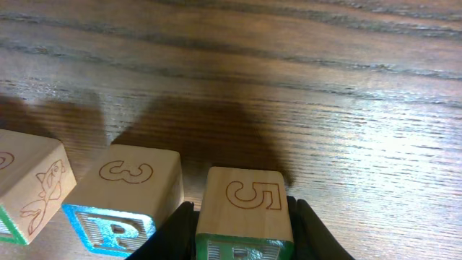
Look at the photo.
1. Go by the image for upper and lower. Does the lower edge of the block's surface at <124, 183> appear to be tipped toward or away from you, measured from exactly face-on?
Toward me.
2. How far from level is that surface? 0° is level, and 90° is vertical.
88 deg.
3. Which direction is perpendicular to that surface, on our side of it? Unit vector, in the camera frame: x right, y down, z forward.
(0.12, -0.79, -0.60)
